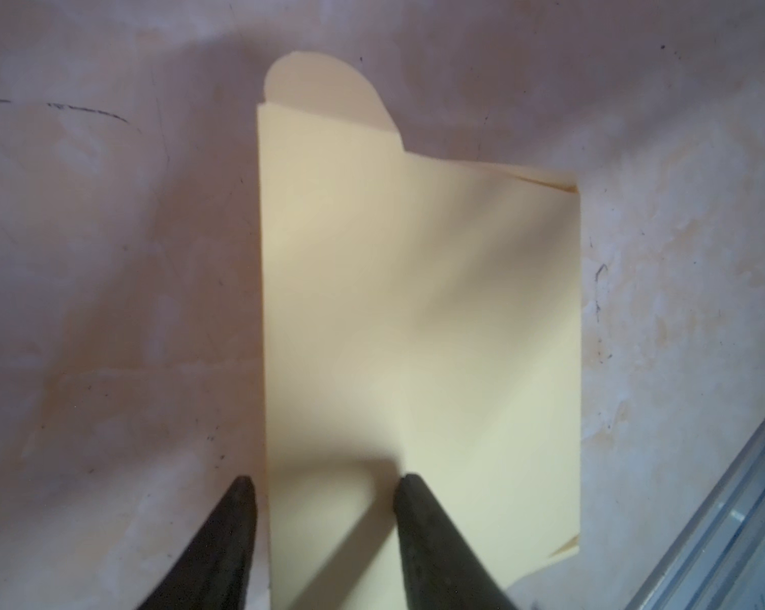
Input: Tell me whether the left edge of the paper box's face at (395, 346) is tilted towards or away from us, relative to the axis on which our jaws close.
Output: towards
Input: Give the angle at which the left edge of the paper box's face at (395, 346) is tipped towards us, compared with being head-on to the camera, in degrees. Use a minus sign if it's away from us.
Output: 39
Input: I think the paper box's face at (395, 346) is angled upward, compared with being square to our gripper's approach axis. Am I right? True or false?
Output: true
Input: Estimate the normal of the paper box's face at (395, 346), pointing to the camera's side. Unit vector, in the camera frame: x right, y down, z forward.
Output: x=0.60, y=0.02, z=-0.80
